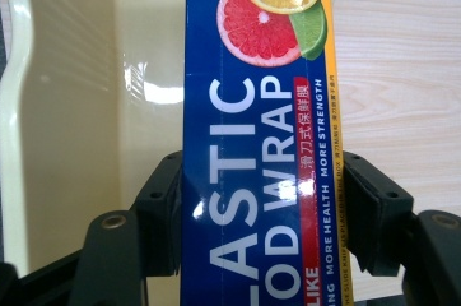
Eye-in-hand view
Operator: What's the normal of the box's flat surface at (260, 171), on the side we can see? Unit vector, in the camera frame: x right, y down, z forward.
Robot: x=0.04, y=-0.15, z=-0.99
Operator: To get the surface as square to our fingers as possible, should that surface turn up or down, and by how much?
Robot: Turn it down by 26°.
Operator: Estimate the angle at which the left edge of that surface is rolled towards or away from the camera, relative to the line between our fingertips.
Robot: Towards by 3°.
